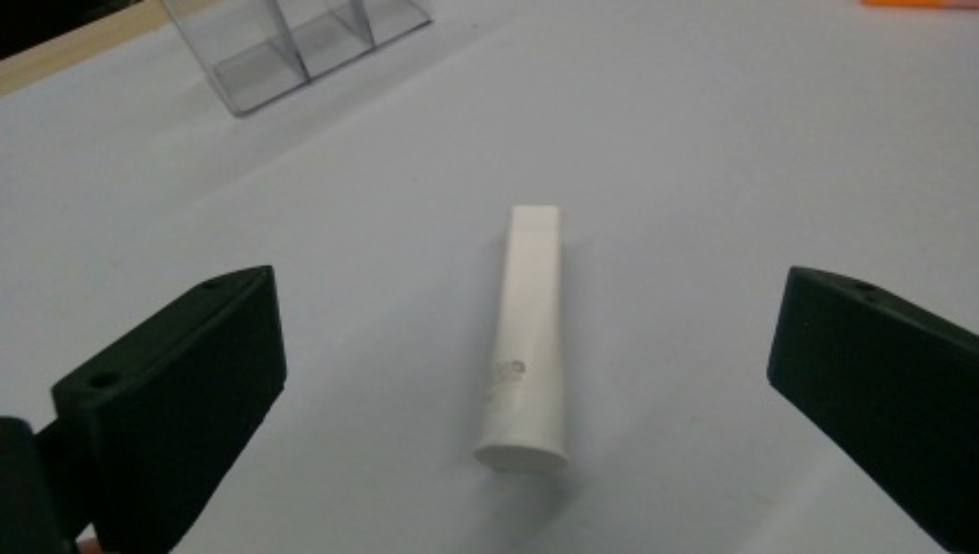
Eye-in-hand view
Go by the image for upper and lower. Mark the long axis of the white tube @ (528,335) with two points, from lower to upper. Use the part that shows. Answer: (522,471) and (534,205)
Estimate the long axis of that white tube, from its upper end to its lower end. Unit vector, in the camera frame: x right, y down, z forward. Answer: x=-0.08, y=0.81, z=-0.58
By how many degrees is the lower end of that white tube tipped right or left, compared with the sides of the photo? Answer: Left by 2°.
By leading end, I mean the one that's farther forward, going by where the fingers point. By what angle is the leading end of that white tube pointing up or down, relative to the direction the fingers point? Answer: Up by 37°.
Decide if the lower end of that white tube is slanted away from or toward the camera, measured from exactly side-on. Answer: Toward the camera.
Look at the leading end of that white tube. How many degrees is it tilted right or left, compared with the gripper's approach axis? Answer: Right by 6°.
